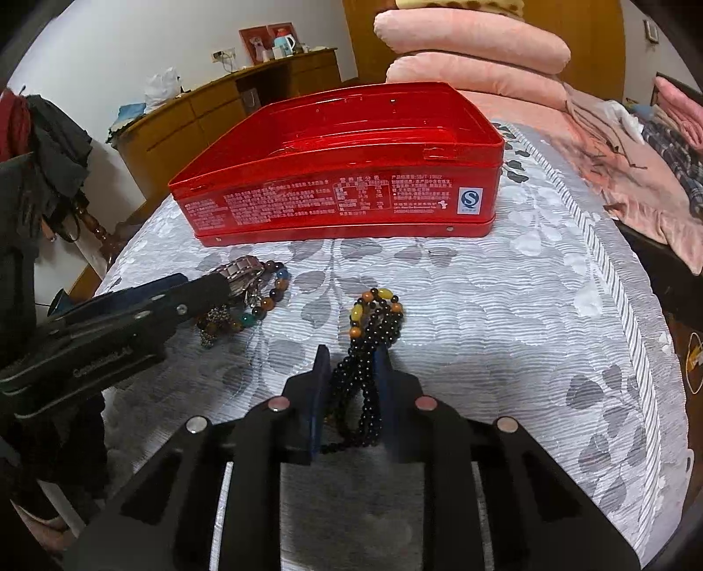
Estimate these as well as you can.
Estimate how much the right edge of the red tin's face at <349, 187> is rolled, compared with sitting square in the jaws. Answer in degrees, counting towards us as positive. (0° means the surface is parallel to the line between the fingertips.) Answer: 8
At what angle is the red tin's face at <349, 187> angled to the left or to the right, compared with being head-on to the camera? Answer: Left by 10 degrees
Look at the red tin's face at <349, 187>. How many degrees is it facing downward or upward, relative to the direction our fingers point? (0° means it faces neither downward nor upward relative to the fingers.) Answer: Down by 38 degrees
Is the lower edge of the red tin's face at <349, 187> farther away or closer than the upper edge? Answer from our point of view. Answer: Farther away
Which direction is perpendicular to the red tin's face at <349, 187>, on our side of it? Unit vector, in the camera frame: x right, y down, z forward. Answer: x=-0.14, y=0.78, z=-0.61
